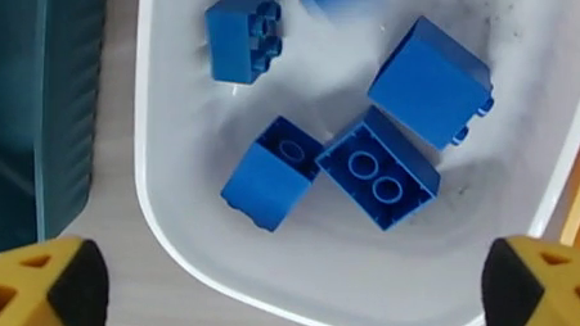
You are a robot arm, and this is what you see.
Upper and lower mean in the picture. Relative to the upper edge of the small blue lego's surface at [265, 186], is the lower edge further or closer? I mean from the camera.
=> Further.
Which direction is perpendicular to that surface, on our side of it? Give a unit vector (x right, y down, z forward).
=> (-0.33, 0.46, -0.83)
